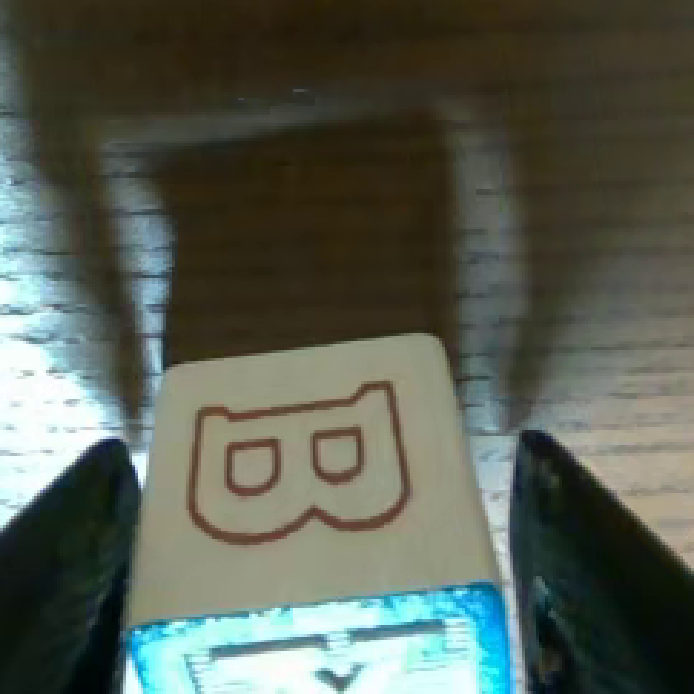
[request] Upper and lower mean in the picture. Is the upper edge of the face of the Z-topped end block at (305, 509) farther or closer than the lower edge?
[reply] farther
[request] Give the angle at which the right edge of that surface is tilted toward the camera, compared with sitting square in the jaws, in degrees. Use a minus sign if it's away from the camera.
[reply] 4
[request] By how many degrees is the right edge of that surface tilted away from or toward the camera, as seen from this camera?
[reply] toward by 5°
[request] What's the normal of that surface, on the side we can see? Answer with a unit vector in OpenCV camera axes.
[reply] (-0.04, -0.67, -0.75)
